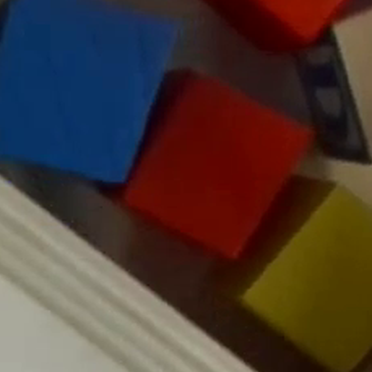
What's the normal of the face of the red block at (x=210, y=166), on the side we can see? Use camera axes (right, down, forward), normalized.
[0.22, 0.17, -0.96]
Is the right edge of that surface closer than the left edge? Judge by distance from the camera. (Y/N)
N
